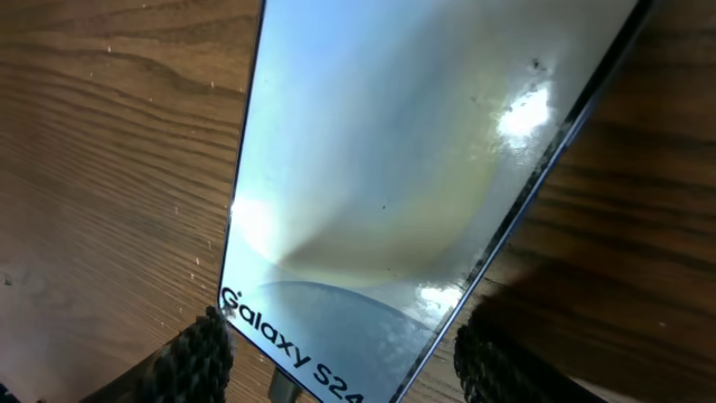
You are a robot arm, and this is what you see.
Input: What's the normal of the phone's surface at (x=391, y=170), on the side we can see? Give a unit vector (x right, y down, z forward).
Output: x=-0.50, y=0.30, z=-0.81
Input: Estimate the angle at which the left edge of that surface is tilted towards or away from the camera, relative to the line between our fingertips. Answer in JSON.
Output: {"direction": "away", "degrees": 30}
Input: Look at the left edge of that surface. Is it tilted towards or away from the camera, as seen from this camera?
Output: away
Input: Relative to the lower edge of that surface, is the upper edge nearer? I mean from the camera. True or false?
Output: true
